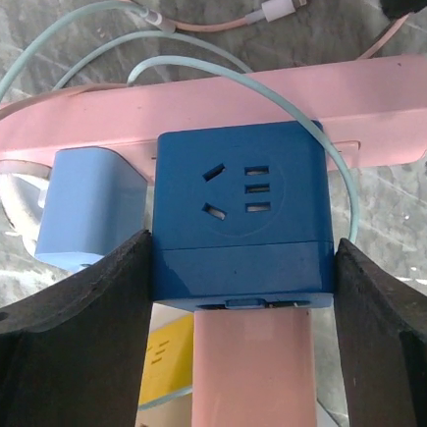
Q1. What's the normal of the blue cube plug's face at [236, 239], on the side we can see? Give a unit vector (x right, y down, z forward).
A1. [-0.24, -0.30, -0.93]

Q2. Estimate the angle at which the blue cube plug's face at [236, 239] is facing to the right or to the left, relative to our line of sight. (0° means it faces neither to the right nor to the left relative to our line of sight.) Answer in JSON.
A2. {"direction": "left", "degrees": 11}

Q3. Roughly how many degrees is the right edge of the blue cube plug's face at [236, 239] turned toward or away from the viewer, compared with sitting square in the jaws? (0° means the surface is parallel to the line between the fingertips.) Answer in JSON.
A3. {"direction": "toward", "degrees": 7}

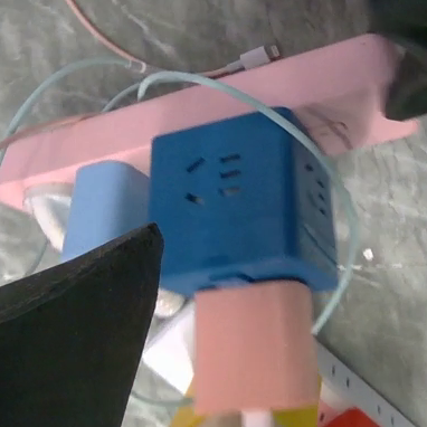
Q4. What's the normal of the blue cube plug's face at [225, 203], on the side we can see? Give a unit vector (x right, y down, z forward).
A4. [-0.49, -0.29, -0.82]

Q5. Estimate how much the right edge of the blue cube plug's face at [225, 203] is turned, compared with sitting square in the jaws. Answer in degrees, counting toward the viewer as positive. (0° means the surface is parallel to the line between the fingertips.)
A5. 17

